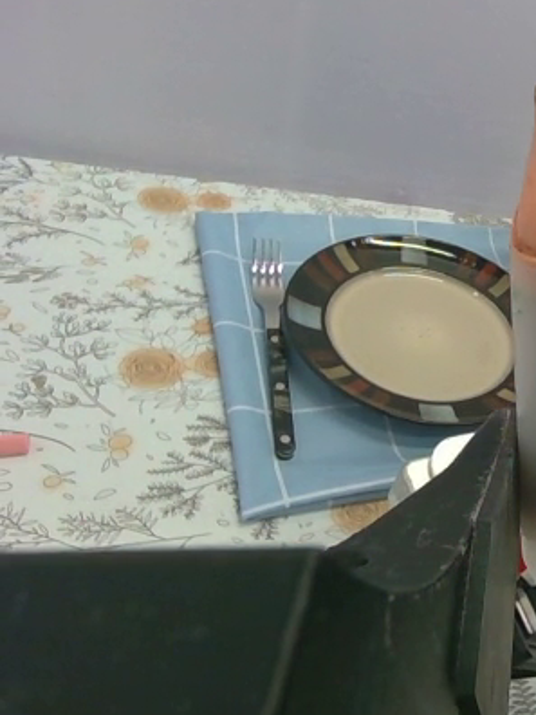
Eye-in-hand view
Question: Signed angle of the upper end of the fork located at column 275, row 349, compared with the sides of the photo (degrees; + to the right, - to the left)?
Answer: -6

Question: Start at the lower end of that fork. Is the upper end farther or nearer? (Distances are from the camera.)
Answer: Farther

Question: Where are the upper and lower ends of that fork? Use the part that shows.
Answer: column 263, row 238 and column 286, row 459

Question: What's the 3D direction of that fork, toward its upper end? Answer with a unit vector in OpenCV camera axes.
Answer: x=-0.07, y=-0.73, z=0.68

